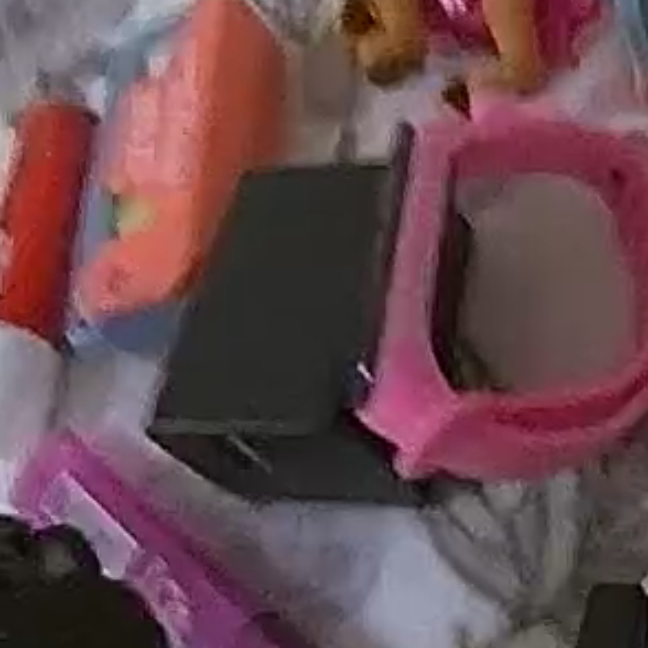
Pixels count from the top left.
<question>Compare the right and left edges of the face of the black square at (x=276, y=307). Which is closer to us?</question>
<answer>The right edge.</answer>
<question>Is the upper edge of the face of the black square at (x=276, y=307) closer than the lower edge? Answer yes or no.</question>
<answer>No.</answer>
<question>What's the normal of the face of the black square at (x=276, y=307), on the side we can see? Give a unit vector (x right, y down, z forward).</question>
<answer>(-0.52, -0.49, -0.70)</answer>
